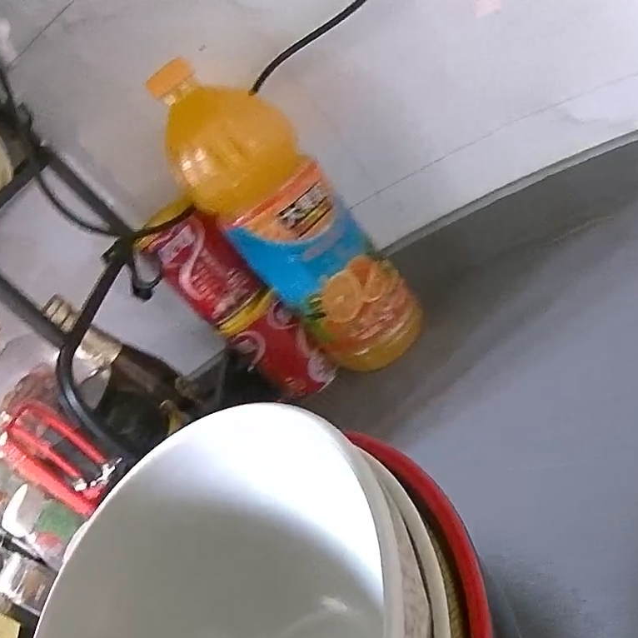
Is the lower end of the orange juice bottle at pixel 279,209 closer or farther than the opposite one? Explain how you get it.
Ends: lower 391,362; upper 167,64
Axis, upper to lower (right, down, forward): x=0.57, y=0.75, z=0.34
Result: farther
